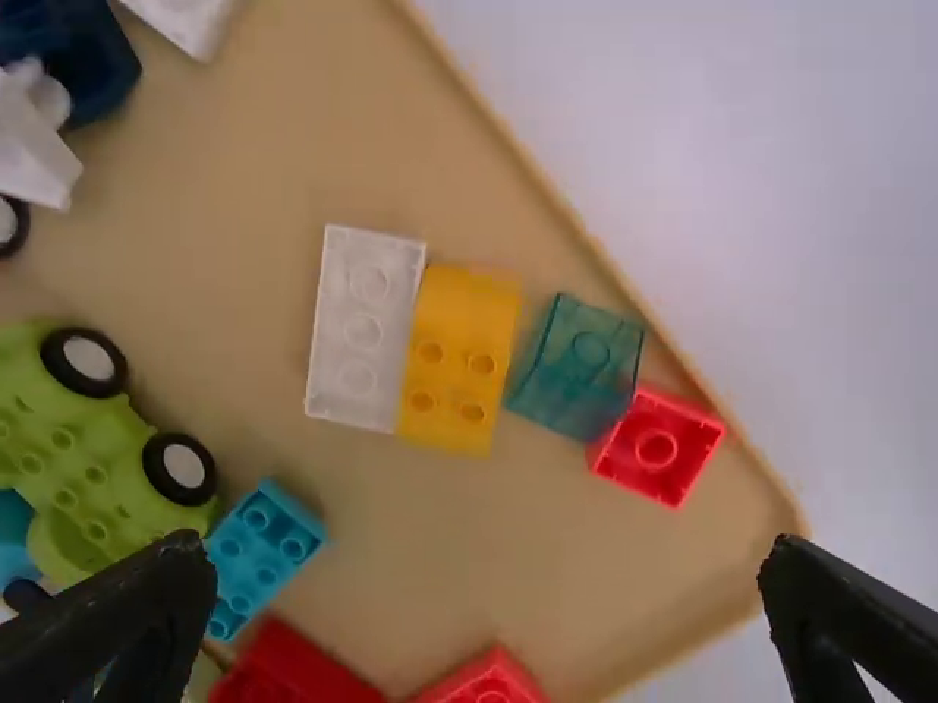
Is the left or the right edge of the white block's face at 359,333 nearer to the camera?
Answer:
Right
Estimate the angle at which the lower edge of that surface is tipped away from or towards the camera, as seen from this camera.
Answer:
Away by 13 degrees
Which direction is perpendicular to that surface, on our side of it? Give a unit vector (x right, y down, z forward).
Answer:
x=-0.11, y=0.24, z=-0.96
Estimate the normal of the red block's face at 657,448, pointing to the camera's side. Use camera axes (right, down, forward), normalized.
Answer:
x=-0.13, y=0.23, z=-0.96
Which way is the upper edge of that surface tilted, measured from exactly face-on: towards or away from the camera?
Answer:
Towards
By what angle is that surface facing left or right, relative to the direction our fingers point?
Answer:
Left by 6 degrees
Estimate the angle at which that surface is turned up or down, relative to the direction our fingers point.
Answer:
Up by 12 degrees
